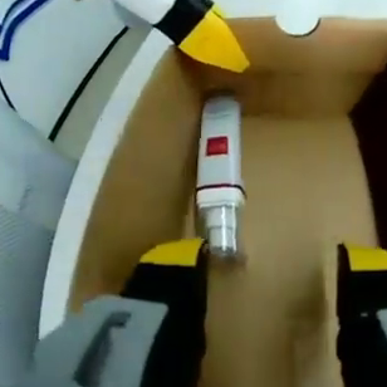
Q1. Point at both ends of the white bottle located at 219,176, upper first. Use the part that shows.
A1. 222,95 and 220,257

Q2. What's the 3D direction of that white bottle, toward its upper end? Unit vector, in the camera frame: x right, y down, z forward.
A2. (0.06, -0.91, 0.41)

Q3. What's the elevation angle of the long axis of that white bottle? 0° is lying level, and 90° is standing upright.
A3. 3°

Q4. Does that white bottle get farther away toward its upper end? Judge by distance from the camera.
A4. yep

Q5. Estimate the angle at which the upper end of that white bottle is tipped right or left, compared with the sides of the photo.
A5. right by 1°

